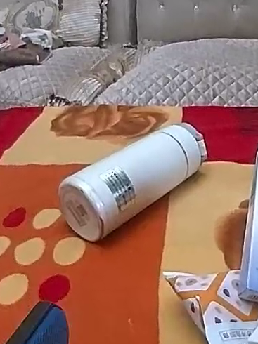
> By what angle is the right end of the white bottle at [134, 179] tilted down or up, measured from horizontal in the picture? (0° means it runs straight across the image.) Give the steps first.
Ends: right [202, 137]; left [67, 223]
Result: 32° up.
